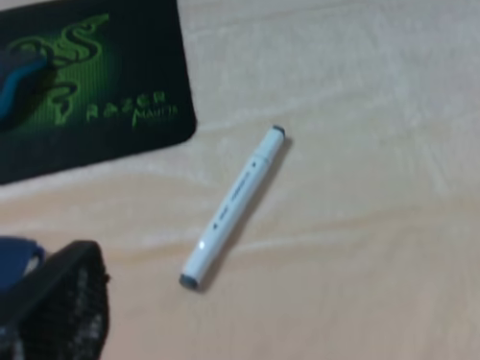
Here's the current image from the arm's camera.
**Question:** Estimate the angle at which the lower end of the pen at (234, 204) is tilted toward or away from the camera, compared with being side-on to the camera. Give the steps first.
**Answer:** Ends: lower (184, 286); upper (281, 127)
Axis, upper to lower (right, down, forward): [-0.47, 0.76, -0.44]
Result: toward by 25 degrees

